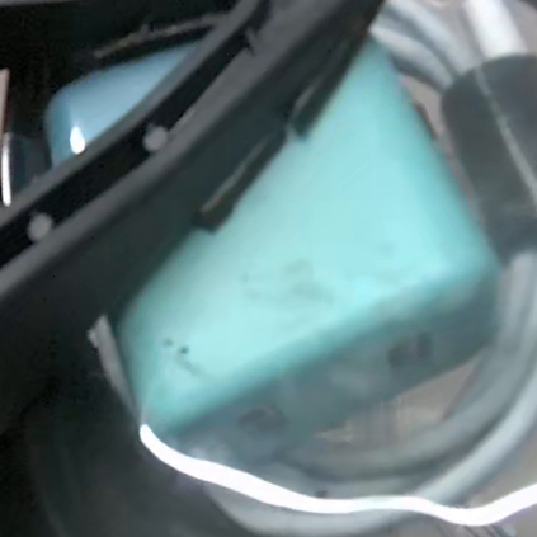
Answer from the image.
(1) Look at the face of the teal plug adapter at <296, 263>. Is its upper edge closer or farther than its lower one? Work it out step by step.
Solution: Normal (right, down, forward): [-0.21, -0.31, -0.93]
Result: Farther
